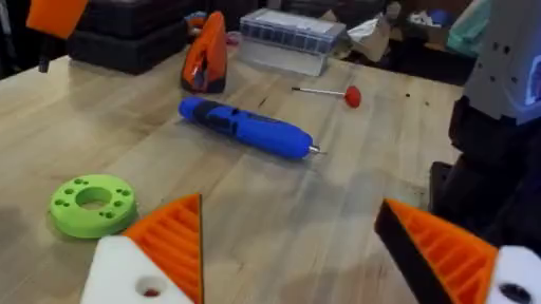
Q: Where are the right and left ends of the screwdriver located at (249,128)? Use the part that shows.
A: (320,153) and (180,103)
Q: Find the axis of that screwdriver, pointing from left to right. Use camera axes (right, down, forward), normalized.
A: [0.89, 0.35, -0.30]
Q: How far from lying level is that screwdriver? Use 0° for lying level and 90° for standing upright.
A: 1°
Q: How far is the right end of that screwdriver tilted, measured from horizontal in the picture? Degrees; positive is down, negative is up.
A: 20
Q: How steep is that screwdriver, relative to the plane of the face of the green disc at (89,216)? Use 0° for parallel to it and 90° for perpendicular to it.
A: 1°
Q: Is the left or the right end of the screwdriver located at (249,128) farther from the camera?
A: the left end
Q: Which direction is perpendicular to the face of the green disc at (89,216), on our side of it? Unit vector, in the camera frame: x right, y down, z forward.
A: [0.17, -0.84, -0.52]
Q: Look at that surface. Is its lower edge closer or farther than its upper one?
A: closer
